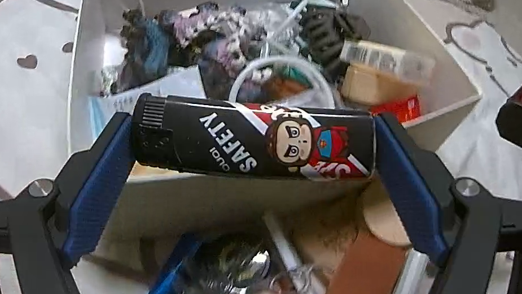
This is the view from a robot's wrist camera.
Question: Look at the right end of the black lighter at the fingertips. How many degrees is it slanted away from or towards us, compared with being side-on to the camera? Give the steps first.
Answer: Ends: right (376, 150); left (129, 123)
Axis, left to right (right, down, forward): x=0.99, y=0.11, z=0.02
Result: 0°

